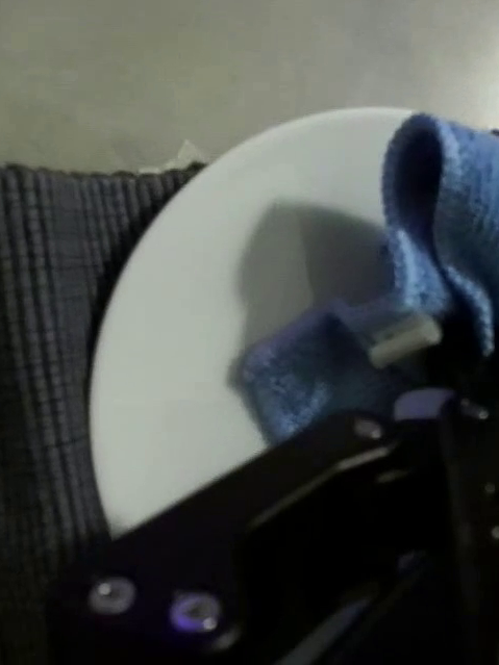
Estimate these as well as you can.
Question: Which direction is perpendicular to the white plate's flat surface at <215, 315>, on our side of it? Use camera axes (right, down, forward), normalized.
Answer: x=0.27, y=-0.01, z=-0.96

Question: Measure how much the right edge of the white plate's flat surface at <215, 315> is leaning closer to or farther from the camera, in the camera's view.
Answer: Farther by 13 deg

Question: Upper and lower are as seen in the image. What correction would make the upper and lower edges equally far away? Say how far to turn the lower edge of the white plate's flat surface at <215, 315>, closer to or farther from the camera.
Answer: Turn it farther from the camera by 2 deg

